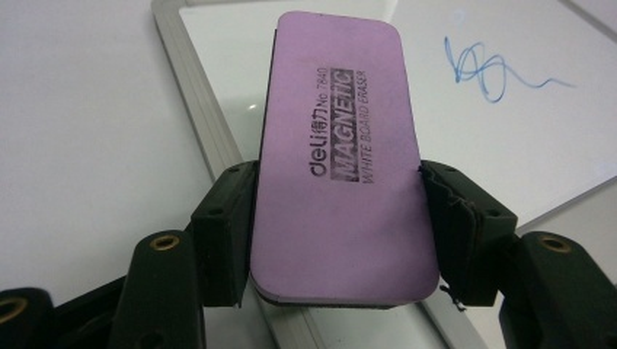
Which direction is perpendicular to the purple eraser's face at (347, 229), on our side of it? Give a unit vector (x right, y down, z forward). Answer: x=0.09, y=-0.24, z=-0.97
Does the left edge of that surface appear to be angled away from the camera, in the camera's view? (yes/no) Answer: no
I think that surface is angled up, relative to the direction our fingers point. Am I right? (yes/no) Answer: yes
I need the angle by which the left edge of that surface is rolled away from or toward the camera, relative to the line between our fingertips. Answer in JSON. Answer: {"direction": "toward", "degrees": 5}
